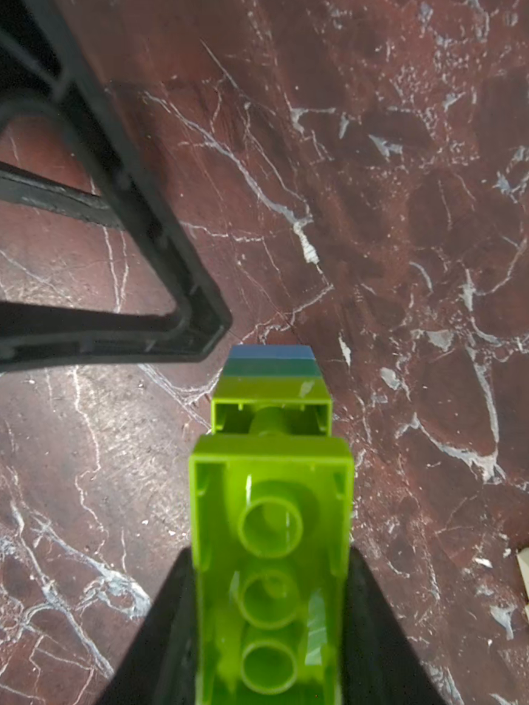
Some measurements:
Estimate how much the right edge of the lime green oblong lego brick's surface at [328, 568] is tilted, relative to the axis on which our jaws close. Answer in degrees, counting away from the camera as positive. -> -3
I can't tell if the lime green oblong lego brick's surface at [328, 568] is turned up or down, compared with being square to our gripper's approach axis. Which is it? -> Up
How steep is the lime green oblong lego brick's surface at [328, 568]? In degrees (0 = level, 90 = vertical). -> 8 deg
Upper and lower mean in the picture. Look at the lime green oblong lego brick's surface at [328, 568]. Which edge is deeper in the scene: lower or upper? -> Lower
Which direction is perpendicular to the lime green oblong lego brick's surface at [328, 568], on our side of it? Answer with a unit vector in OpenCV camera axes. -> x=-0.07, y=0.12, z=-0.99
